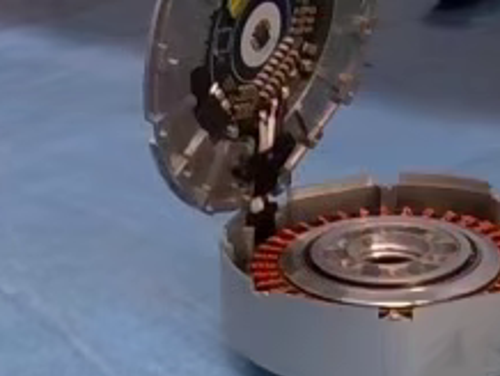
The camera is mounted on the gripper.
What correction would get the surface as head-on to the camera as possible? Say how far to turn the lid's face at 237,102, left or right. turn it left by 39 degrees
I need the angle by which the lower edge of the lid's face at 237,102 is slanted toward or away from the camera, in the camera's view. away by 4 degrees
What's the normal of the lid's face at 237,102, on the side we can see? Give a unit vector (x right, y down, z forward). x=0.64, y=0.12, z=-0.76
